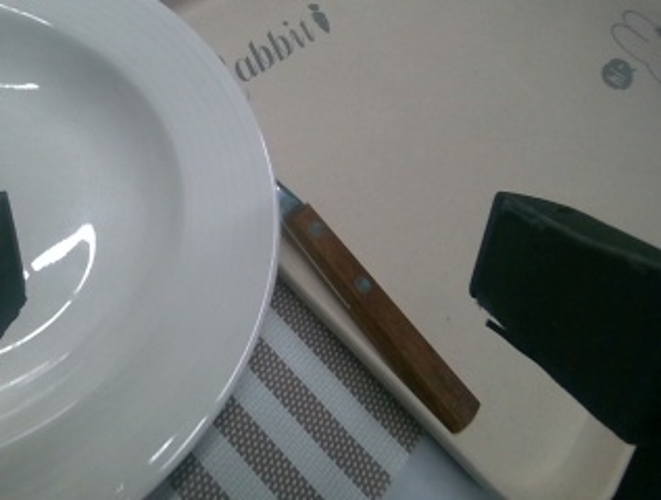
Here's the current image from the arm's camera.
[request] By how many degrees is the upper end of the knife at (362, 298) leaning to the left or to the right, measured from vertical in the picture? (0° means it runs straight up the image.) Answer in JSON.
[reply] {"direction": "left", "degrees": 39}
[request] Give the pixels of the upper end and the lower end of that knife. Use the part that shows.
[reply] (273, 188) and (467, 426)
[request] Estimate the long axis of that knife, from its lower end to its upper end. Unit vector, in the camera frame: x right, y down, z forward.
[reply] [-0.62, -0.78, 0.03]
